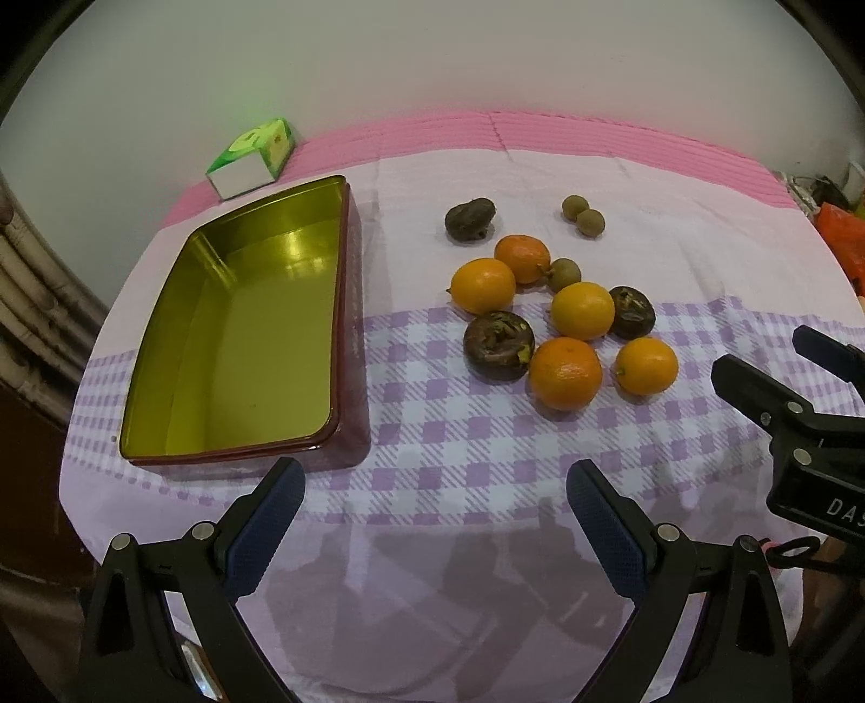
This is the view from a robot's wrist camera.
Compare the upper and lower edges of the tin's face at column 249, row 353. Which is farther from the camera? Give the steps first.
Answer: Normal (right, down, forward): [-0.10, -0.50, -0.86]
Result: Upper.
